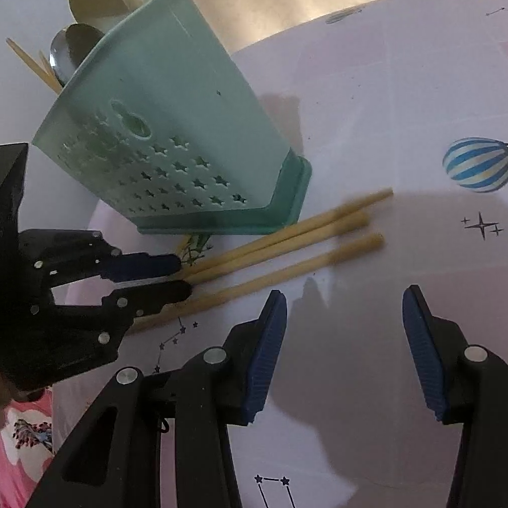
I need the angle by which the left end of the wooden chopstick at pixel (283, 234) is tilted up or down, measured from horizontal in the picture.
21 degrees down.
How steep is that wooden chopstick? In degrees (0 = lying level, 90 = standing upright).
2 degrees.
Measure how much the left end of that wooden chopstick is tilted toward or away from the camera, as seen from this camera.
23 degrees away from the camera.
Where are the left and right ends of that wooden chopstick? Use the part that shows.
(175, 277) and (393, 191)
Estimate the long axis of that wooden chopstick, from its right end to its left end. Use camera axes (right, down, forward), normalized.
x=-0.84, y=0.32, z=0.44
